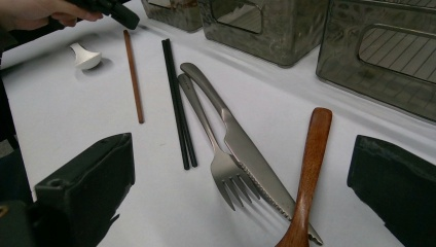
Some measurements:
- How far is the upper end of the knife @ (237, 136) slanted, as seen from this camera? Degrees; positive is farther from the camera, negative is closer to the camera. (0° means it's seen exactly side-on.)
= 45
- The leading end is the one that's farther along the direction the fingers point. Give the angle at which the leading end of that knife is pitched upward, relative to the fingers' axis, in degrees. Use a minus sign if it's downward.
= 26
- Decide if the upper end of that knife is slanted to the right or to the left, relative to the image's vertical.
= To the left
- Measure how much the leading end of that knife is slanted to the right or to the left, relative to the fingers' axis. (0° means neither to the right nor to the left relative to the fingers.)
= To the left by 23 deg
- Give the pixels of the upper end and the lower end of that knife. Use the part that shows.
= (189, 58) and (289, 220)
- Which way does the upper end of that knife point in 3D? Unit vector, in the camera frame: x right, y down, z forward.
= [-0.36, -0.64, 0.68]
